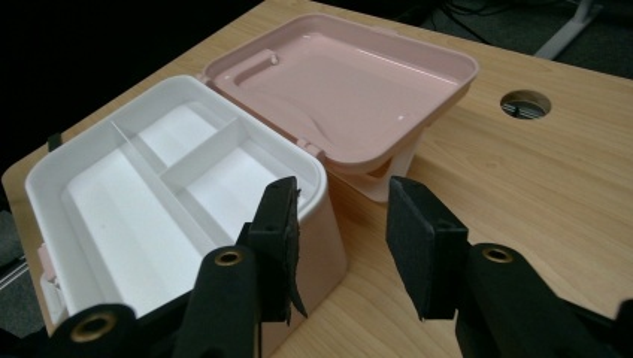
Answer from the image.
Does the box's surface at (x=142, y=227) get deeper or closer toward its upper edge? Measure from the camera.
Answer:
Deeper
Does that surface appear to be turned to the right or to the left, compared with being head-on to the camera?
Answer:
To the left
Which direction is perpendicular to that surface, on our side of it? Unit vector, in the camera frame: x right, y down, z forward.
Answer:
(-0.23, -0.58, -0.78)
